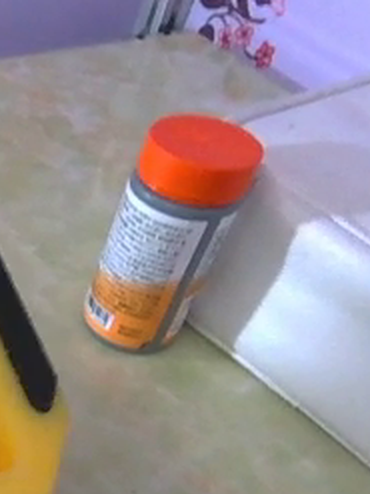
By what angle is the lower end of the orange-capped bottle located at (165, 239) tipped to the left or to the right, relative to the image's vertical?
left by 23 deg

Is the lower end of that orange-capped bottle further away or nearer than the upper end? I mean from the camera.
further away

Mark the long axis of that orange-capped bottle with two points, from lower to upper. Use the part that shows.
(120, 348) and (216, 117)

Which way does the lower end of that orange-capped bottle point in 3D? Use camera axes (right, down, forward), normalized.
[-0.31, 0.82, 0.48]

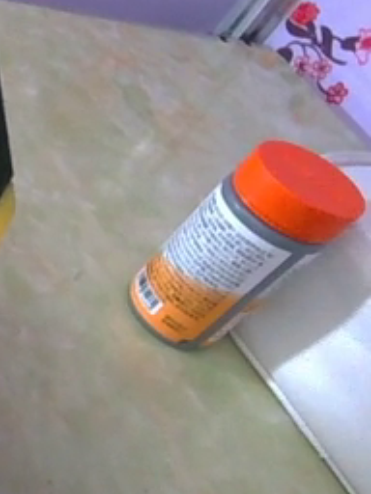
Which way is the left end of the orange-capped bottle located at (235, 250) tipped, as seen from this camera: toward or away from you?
away

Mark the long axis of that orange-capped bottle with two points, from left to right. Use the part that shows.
(152, 331) and (327, 161)

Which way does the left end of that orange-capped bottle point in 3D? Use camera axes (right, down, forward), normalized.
[-0.56, 0.66, 0.50]

